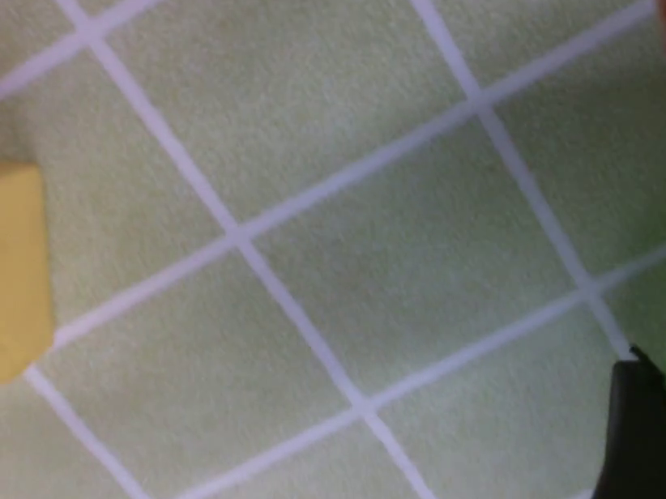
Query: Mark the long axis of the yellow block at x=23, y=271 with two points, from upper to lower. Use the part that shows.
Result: x=20, y=163 and x=27, y=379
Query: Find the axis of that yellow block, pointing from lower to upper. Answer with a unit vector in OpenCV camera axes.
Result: x=0.07, y=-0.95, z=-0.29
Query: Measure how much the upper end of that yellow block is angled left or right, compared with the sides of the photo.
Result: Left by 2 degrees
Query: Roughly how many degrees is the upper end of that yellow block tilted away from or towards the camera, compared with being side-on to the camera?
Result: Towards by 19 degrees
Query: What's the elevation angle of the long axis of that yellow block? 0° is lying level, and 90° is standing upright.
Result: 3 degrees
